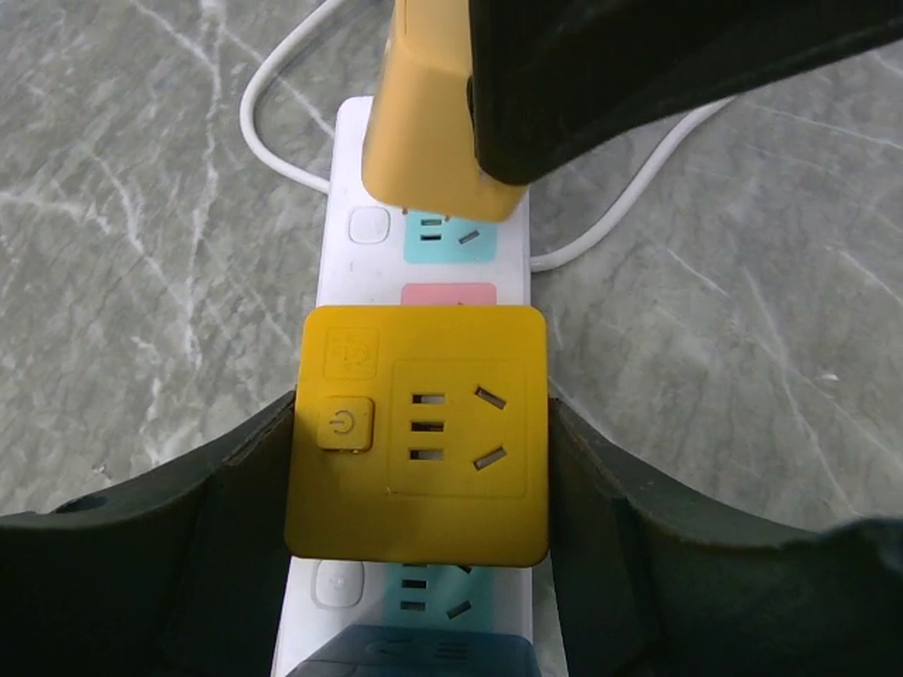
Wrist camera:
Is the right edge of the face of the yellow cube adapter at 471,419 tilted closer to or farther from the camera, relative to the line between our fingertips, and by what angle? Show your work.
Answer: Normal (right, down, forward): (-0.06, -0.29, -0.95)
Line between the fingertips: (1.00, 0.01, 0.00)
Result: 3 deg closer to the camera.
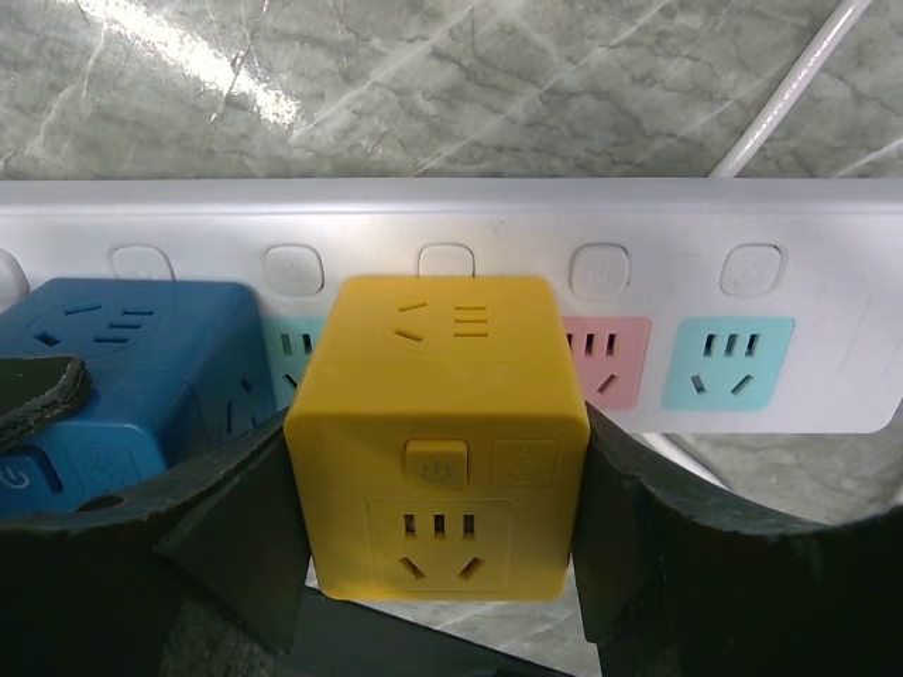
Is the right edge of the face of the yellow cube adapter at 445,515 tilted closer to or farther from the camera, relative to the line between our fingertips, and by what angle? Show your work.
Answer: Normal (right, down, forward): (-0.02, 0.48, -0.88)
Line between the fingertips: (1.00, 0.00, -0.03)
Result: 0 deg.
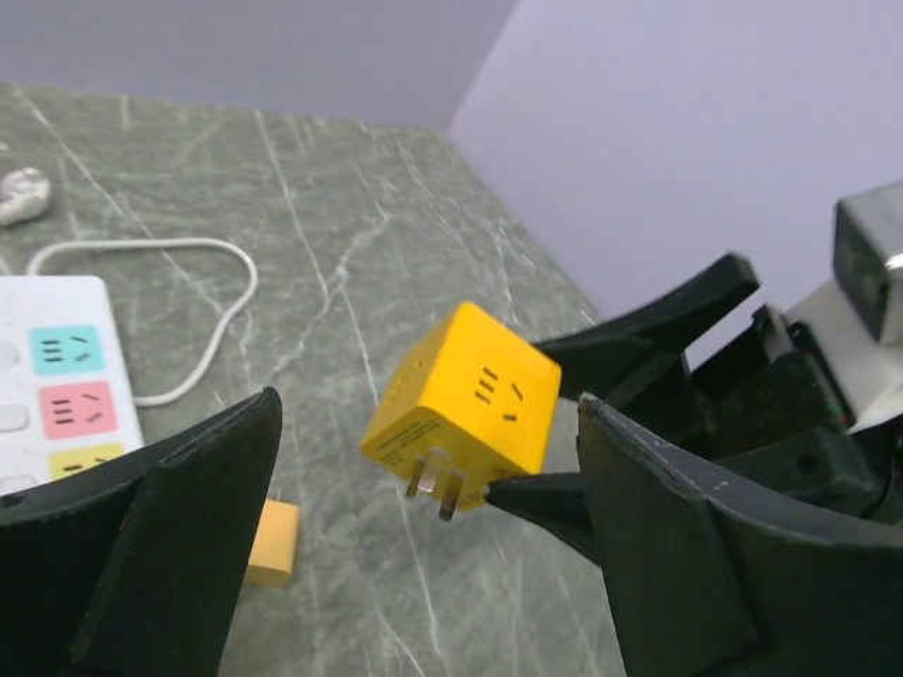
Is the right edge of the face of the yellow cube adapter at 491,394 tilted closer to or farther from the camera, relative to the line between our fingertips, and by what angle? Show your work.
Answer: Normal (right, down, forward): (0.52, -0.48, -0.71)
Line between the fingertips: (1.00, 0.01, 0.00)
Result: 31 deg farther from the camera.
